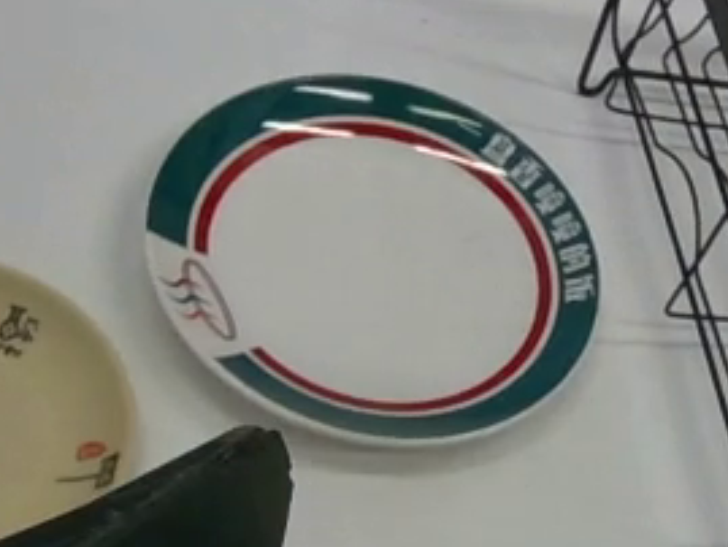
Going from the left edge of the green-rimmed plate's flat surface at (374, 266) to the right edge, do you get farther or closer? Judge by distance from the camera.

farther

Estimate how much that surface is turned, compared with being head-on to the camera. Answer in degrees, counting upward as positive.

37

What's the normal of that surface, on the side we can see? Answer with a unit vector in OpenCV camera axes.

(0.18, -0.58, -0.79)

